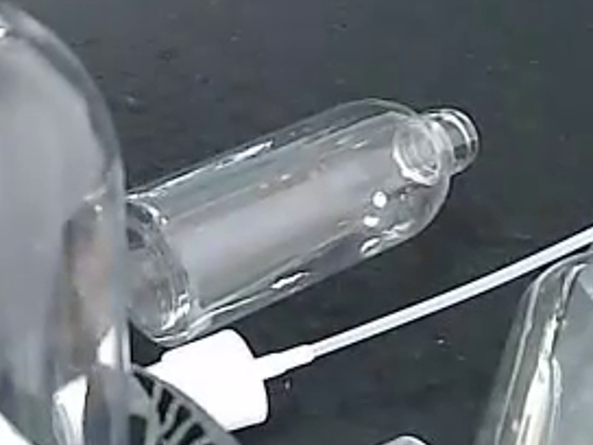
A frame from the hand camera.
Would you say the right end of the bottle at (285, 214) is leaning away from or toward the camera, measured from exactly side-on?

away

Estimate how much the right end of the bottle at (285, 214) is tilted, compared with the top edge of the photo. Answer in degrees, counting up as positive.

27

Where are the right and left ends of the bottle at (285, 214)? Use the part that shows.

(470, 120) and (120, 298)

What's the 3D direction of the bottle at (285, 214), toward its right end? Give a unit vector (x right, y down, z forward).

(0.71, -0.39, 0.59)

